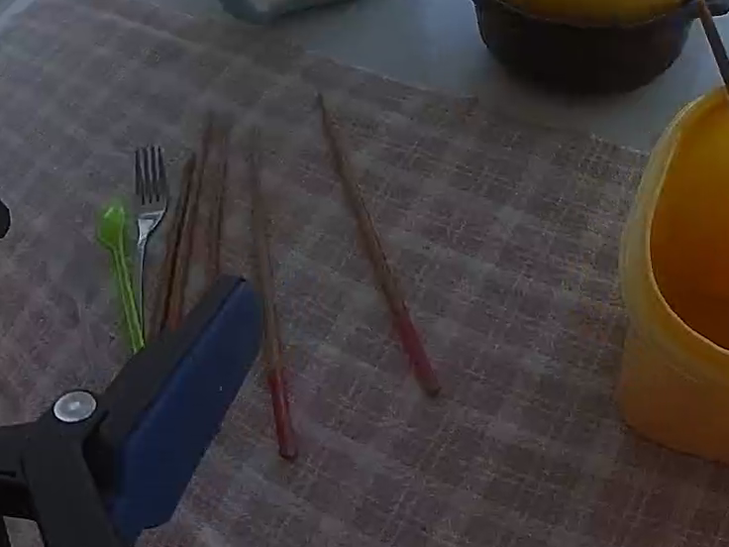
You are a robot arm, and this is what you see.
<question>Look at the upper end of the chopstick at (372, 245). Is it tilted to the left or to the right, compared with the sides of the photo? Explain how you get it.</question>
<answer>Ends: upper (317, 92); lower (435, 395)
Result: left</answer>
